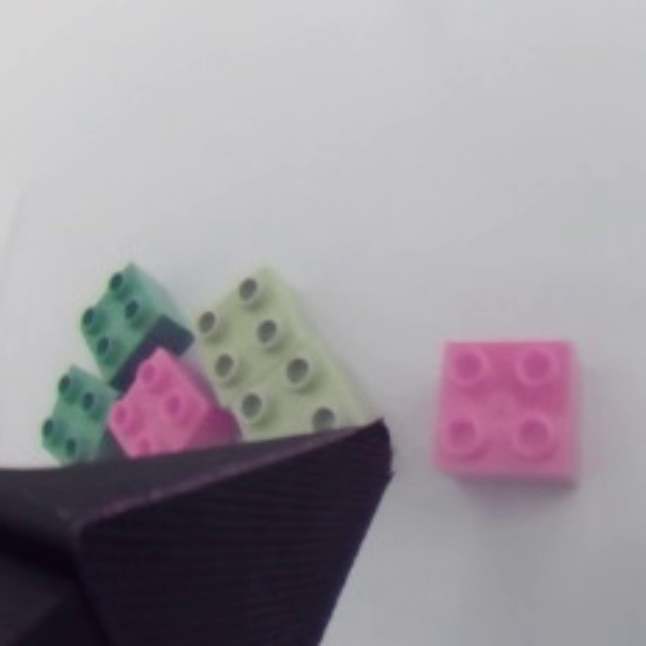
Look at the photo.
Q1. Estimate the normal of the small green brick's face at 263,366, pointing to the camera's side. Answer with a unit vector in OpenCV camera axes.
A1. x=-0.46, y=-0.39, z=-0.80

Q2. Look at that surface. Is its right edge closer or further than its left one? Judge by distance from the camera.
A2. closer

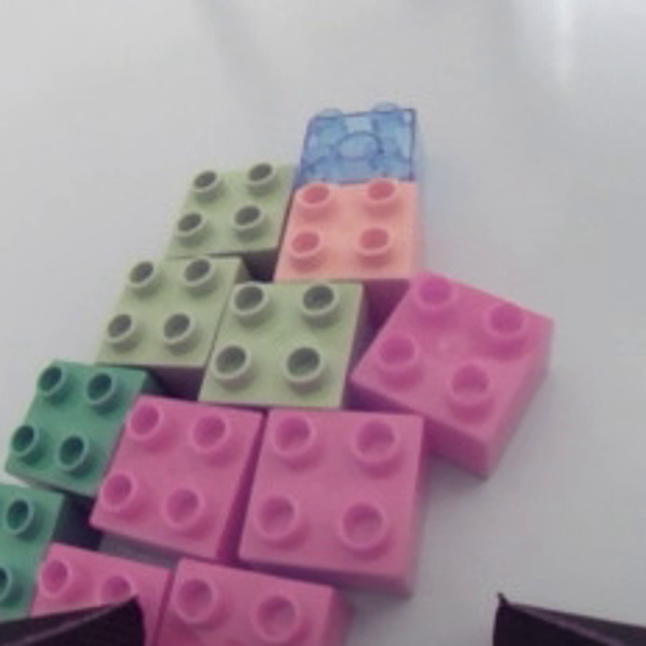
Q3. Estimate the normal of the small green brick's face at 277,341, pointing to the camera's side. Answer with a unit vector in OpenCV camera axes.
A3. x=-0.23, y=-0.57, z=-0.79

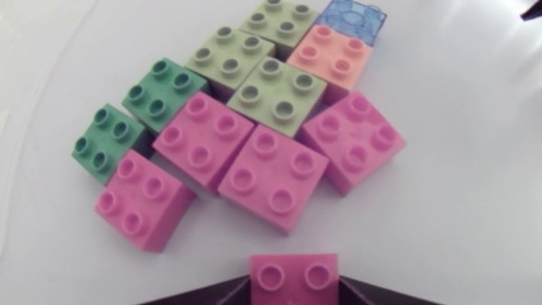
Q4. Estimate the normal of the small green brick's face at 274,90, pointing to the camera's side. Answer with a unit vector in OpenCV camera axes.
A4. x=-0.04, y=-0.36, z=-0.93

